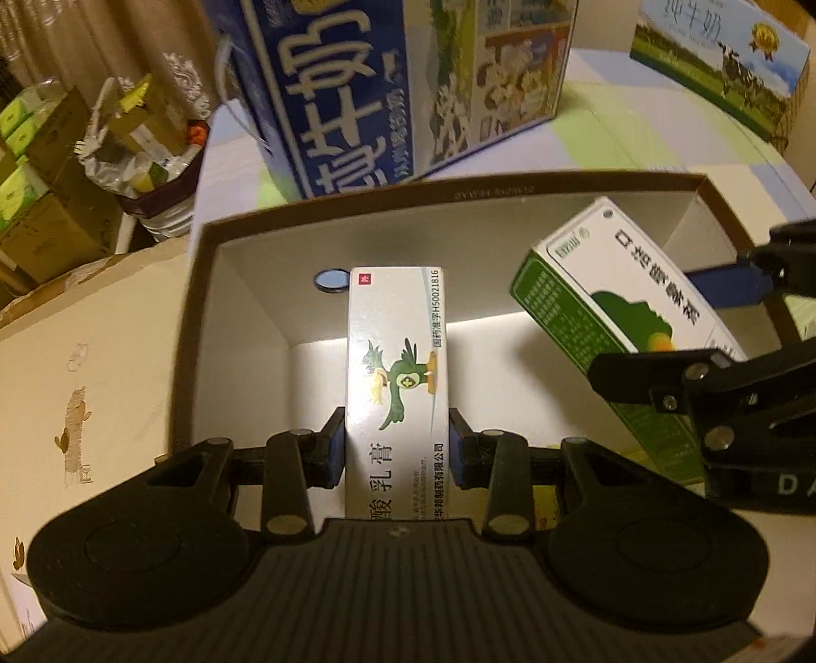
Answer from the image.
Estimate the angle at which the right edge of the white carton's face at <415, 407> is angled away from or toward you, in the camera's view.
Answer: 4° away from me
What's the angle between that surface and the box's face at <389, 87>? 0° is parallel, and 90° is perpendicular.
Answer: 79°
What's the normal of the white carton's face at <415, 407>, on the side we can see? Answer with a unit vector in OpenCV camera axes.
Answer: [0.05, -0.25, -0.97]
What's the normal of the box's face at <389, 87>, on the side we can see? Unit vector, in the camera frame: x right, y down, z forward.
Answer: [0.57, 0.73, -0.37]
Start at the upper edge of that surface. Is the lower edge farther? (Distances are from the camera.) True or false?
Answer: true
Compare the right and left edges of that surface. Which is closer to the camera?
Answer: the left edge
